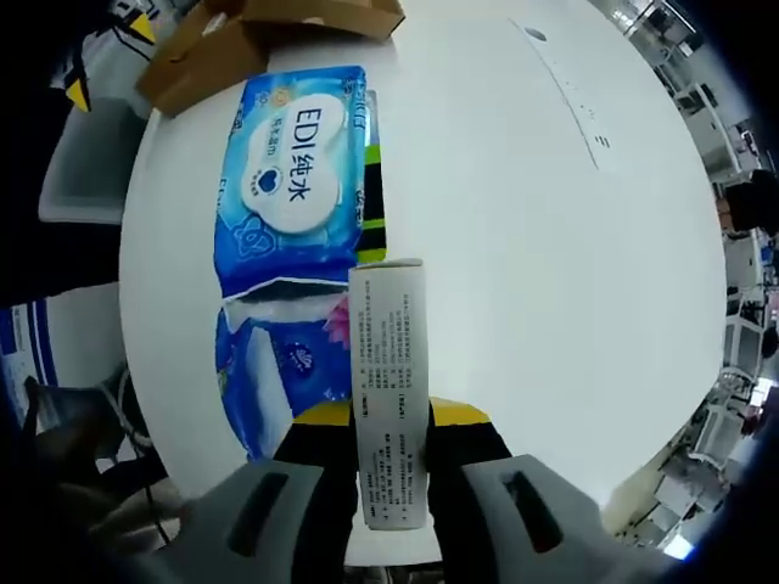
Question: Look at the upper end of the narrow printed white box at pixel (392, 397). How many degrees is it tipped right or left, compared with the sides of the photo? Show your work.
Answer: Ends: upper (388, 259); lower (395, 530)
Result: 1° left

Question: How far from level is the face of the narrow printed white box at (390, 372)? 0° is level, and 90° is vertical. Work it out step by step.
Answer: Normal (right, down, forward): (-0.11, -0.12, -0.99)
Up: (0.00, -0.01, -1.00)
Result: 9°

